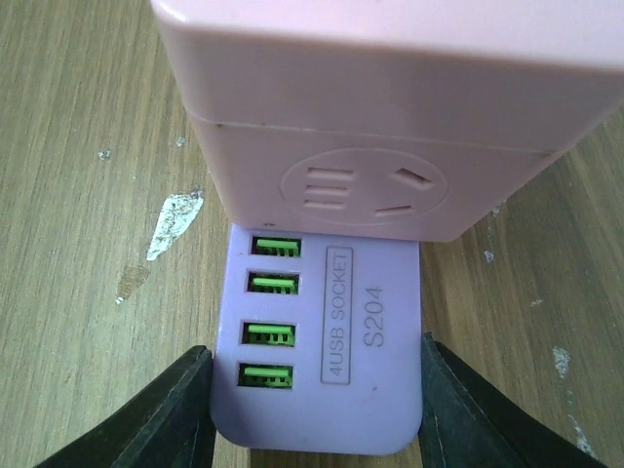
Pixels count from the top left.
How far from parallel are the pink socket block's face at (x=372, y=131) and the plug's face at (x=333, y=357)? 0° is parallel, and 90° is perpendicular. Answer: 87°
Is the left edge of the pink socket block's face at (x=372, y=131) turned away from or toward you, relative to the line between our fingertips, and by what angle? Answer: away from me by 4°
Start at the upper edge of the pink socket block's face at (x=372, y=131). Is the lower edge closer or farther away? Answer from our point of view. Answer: farther away
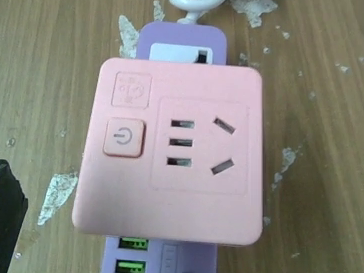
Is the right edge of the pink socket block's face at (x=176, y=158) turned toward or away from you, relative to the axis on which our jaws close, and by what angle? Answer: away from me by 3°
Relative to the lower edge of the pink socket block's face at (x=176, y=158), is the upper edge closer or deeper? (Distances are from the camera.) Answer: deeper
